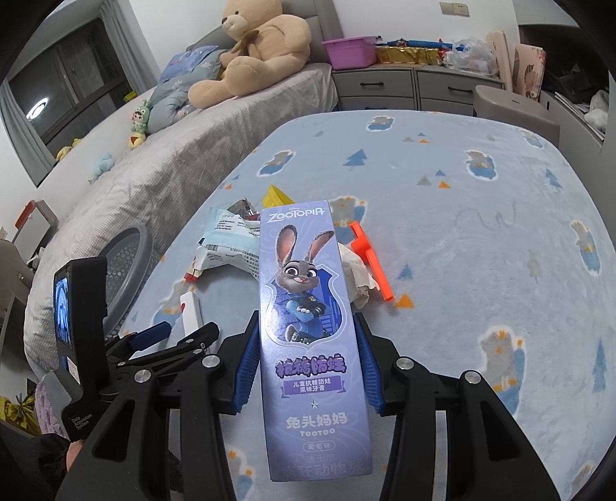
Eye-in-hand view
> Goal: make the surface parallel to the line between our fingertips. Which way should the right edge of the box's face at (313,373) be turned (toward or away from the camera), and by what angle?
Turn it 4° away from the camera
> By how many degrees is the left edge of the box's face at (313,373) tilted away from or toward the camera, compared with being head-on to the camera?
2° away from the camera
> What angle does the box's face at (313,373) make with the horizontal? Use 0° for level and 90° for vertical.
12°
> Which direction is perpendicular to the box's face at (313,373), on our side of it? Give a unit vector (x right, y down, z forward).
x=-0.06, y=-0.61, z=-0.79
